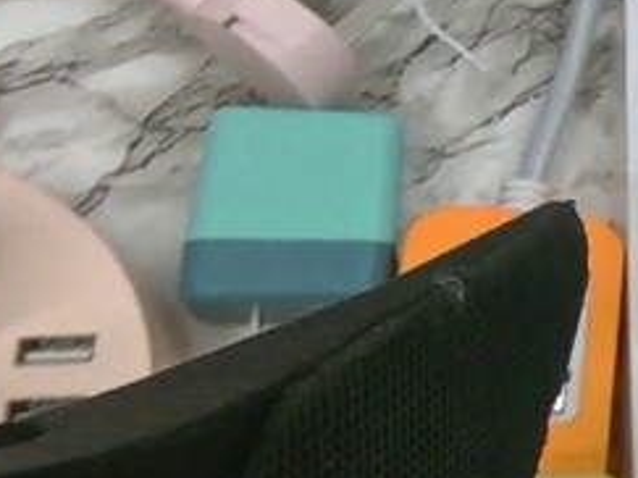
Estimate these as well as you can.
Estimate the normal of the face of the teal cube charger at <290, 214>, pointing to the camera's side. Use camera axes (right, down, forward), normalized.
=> [-0.11, -0.27, -0.96]
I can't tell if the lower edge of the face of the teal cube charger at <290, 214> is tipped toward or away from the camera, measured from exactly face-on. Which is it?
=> Toward the camera
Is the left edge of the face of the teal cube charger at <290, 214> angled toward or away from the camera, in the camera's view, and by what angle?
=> Away from the camera by 7°
